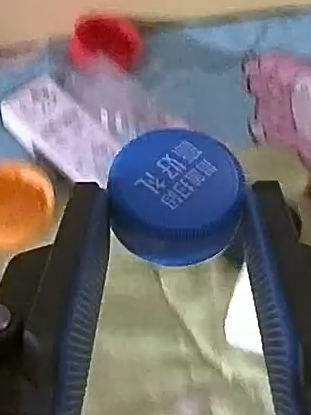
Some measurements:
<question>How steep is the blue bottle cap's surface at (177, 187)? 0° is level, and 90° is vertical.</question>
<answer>9 degrees</answer>
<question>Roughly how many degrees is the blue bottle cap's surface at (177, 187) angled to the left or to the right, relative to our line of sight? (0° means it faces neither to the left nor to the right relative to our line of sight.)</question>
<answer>2 degrees right</answer>
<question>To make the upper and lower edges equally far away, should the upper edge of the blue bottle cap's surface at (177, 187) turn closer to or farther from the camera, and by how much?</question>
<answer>turn it 29 degrees closer to the camera</answer>
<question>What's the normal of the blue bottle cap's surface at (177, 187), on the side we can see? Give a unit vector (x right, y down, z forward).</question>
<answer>[0.00, -0.46, -0.89]</answer>
